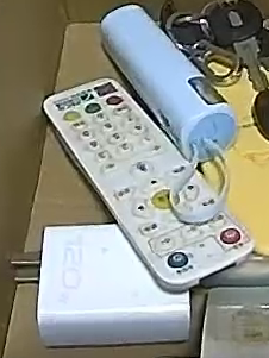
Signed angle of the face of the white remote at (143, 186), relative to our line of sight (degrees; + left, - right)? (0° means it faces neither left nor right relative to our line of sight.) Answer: 10
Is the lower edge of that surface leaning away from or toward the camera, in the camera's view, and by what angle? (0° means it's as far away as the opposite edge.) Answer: toward the camera by 47 degrees
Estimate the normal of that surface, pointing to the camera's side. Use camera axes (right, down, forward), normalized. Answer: (-0.13, -0.73, -0.67)
